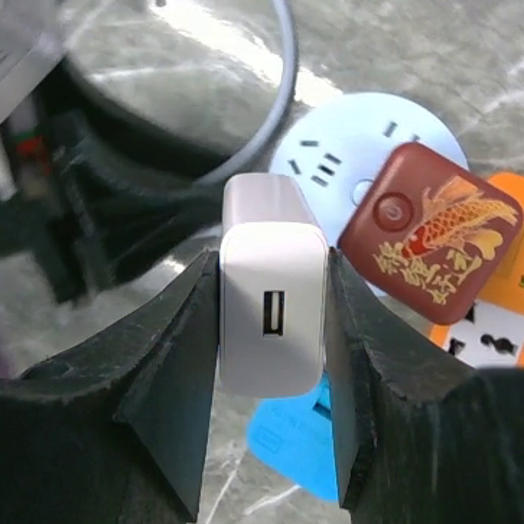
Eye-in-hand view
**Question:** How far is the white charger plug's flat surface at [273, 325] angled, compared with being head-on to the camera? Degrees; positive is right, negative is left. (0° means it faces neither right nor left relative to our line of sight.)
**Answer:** 3

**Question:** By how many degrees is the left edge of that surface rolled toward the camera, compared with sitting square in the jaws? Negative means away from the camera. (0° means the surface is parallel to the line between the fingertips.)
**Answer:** 5

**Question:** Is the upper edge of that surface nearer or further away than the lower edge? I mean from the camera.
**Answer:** nearer

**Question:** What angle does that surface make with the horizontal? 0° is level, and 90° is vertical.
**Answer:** 19°

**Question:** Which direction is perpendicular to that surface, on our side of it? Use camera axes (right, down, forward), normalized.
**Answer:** x=0.02, y=0.34, z=-0.94

